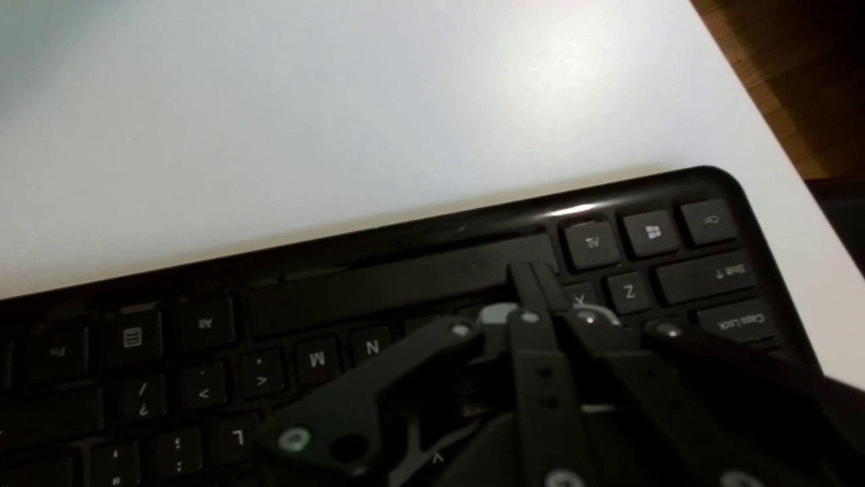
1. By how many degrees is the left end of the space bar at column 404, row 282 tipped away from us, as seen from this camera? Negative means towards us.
-2
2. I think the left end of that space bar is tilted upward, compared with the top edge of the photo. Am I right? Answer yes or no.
no
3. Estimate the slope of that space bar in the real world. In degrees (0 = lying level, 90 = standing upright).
0 deg
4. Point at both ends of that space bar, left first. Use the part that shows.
column 248, row 317 and column 552, row 248
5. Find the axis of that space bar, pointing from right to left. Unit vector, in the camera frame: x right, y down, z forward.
[-0.97, 0.21, -0.10]
